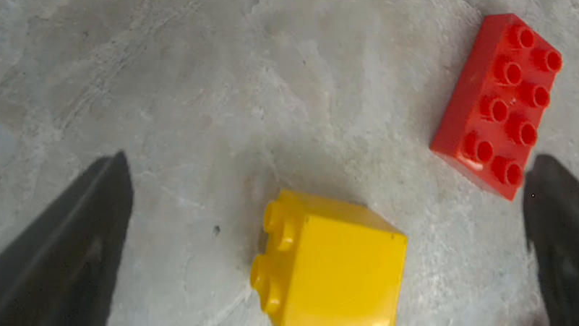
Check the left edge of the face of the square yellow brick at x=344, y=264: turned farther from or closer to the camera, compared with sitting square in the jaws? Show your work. Normal (right, down, forward): [0.29, 0.19, -0.94]
Line between the fingertips: [1.00, 0.01, -0.06]
Result: Closer to the camera
